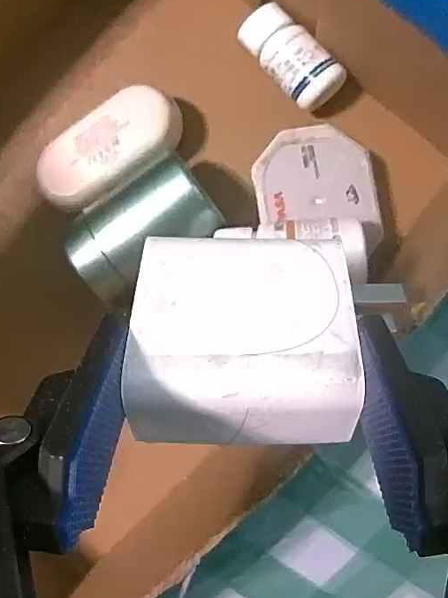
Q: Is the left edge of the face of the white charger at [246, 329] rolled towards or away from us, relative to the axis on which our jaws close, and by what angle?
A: 1 deg towards us.
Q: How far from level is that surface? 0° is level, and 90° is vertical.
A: 33 deg.
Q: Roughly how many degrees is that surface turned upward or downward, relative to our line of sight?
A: 27 deg upward.
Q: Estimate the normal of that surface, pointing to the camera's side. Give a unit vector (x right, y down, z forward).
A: [-0.01, -0.51, -0.86]
